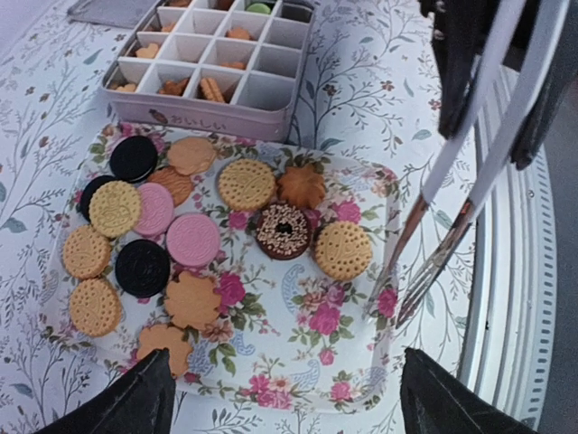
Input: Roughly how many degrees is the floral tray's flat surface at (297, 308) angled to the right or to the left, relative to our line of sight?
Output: To the right by 8 degrees.
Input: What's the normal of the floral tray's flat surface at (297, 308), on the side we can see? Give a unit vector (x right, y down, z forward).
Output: x=0.11, y=-0.32, z=-0.94
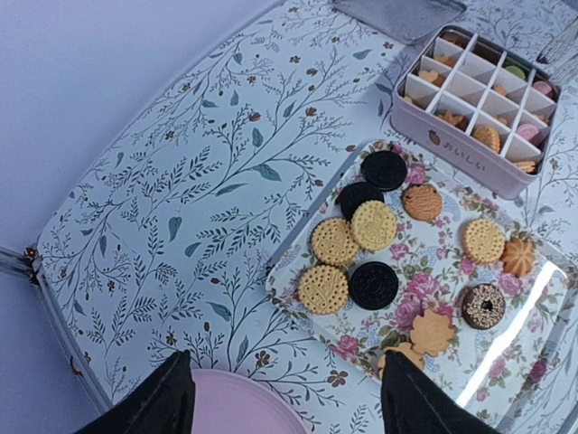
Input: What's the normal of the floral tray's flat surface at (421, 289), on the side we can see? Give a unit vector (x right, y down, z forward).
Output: x=-0.19, y=-0.33, z=-0.92
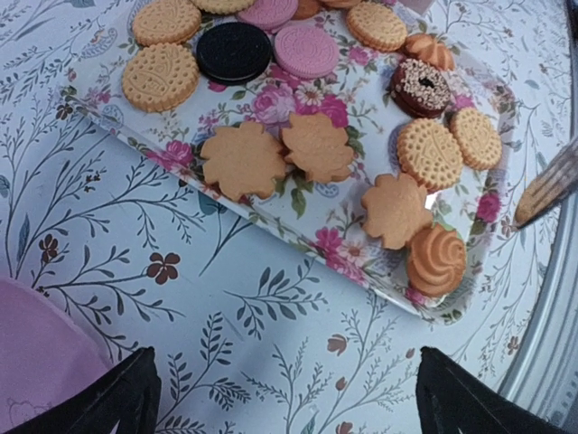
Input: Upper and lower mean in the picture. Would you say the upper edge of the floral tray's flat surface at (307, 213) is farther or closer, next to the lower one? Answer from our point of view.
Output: Farther.
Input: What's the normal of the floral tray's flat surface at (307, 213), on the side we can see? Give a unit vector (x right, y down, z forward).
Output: x=0.16, y=-0.16, z=-0.97
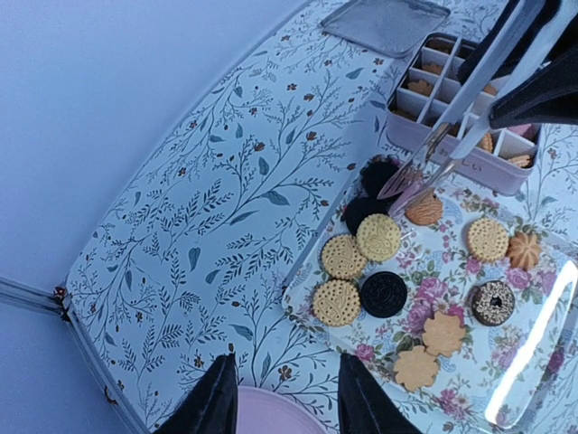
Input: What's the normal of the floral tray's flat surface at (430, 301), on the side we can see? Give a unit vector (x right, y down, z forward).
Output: x=-0.29, y=-0.38, z=-0.88
